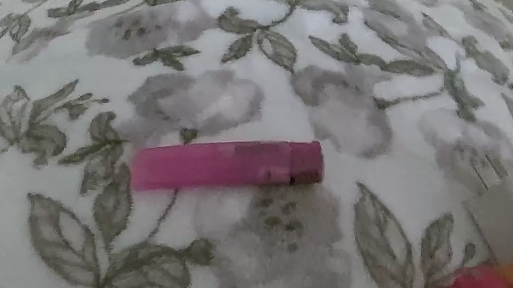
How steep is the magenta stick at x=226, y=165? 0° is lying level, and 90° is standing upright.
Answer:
1 degree
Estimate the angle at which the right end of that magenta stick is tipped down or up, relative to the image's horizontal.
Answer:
up by 2 degrees
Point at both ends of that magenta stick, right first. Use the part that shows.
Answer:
x=323, y=164 and x=130, y=171
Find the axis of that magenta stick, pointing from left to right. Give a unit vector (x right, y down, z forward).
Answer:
(1.00, -0.01, 0.07)
